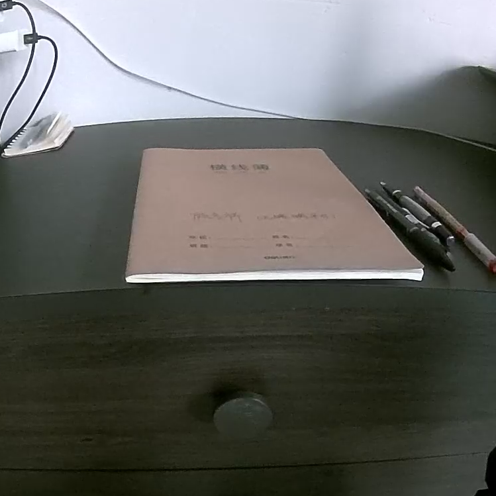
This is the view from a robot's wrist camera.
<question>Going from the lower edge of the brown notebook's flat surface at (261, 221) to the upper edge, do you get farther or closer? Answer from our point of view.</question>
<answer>Farther.</answer>
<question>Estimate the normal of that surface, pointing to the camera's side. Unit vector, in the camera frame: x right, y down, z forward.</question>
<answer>x=0.04, y=-0.88, z=-0.47</answer>
